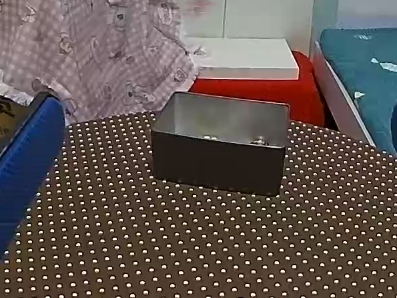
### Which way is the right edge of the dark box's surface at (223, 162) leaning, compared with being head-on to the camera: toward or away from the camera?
Toward.

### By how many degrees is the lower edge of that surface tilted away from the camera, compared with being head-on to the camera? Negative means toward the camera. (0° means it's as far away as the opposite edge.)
37

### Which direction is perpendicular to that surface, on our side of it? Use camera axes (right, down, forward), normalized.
[-0.24, 0.57, -0.79]

